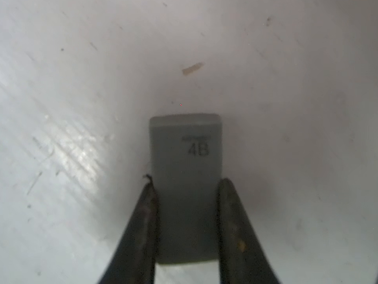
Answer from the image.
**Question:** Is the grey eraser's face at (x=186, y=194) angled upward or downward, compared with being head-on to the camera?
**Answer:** Downward

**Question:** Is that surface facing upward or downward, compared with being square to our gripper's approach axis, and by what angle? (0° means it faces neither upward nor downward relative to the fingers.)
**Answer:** 27 deg upward

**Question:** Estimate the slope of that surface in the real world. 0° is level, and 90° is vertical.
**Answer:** 4 deg

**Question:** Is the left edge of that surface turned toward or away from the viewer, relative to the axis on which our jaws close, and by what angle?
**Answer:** 3 deg toward the viewer

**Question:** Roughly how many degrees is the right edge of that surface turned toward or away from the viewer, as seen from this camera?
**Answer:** 4 deg away from the viewer

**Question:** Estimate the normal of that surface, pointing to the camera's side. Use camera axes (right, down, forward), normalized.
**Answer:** x=0.07, y=0.33, z=-0.94

